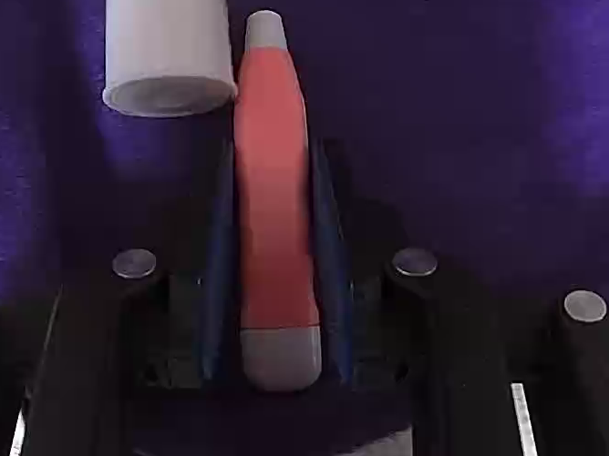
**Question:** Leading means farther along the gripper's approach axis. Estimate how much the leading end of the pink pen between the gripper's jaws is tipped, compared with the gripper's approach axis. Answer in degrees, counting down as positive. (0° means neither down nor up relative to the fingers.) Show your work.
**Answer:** Ends: upper (270, 10); lower (280, 391)
Axis, lower to upper (right, down, forward): (-0.04, -0.99, 0.14)
Fingers: (-0.07, -0.61, 0.79)
Result: -44

